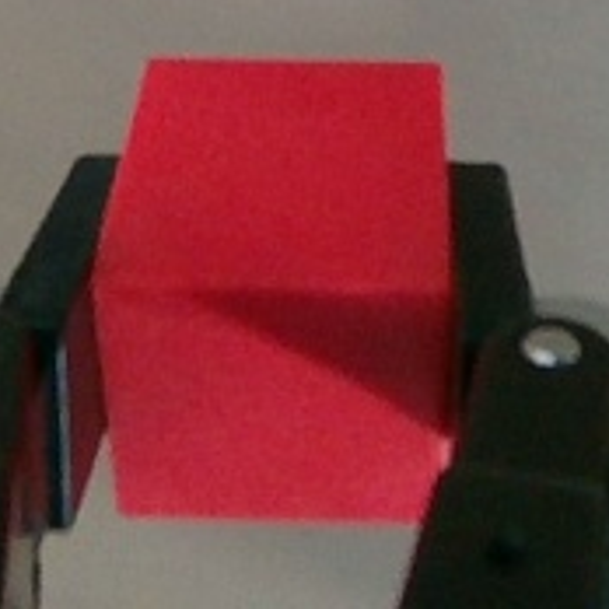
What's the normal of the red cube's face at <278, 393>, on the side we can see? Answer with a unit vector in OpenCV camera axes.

[-0.09, 0.67, -0.73]

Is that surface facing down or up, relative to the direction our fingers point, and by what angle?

16° down

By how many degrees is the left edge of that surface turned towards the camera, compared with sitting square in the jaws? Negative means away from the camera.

-3

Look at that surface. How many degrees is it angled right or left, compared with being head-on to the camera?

9° left

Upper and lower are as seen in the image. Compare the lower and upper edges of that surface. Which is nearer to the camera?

the upper edge

